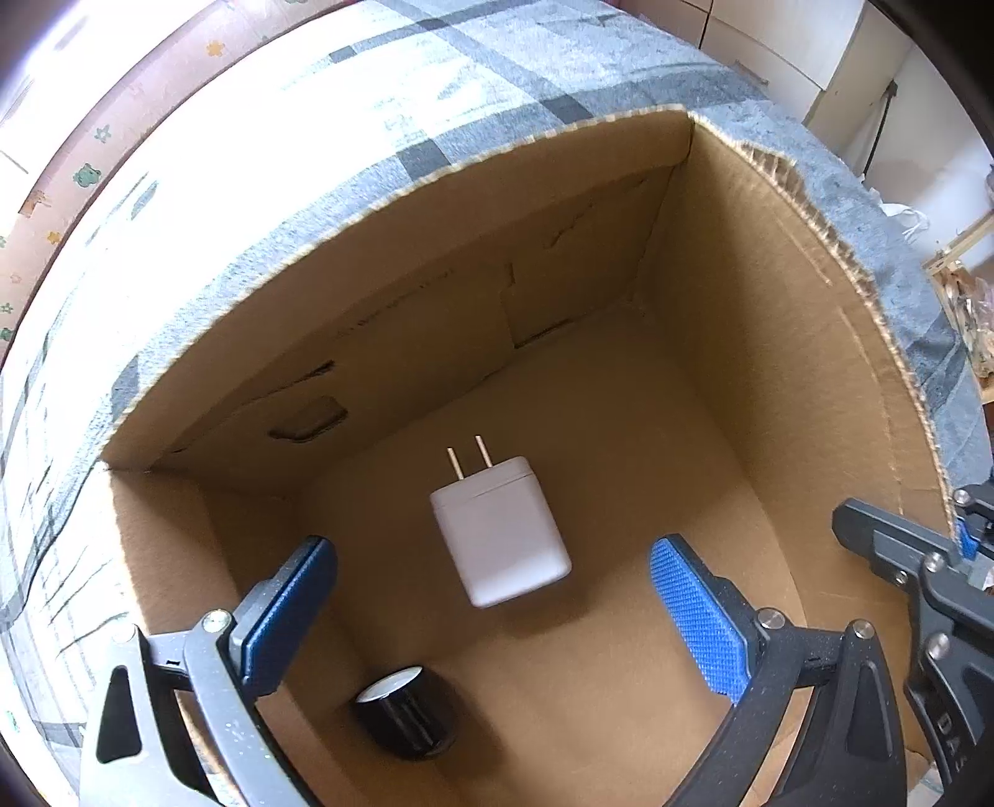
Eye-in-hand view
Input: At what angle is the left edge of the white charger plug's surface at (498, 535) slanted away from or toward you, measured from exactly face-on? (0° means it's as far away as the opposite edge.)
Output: Away by 5°
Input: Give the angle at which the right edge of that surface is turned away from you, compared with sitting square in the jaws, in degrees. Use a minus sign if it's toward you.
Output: -7
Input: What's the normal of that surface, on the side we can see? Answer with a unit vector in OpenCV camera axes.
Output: [-0.08, -0.24, -0.97]
